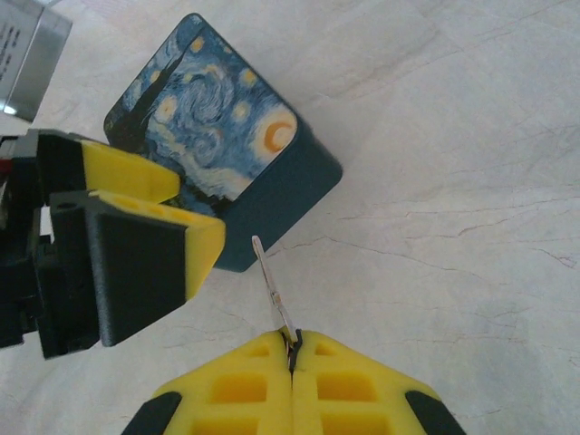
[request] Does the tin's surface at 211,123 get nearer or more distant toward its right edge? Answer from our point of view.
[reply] nearer
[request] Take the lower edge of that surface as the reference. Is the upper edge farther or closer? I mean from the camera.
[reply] farther
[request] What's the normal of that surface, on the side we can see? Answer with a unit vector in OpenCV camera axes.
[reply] [-0.46, -0.22, -0.86]
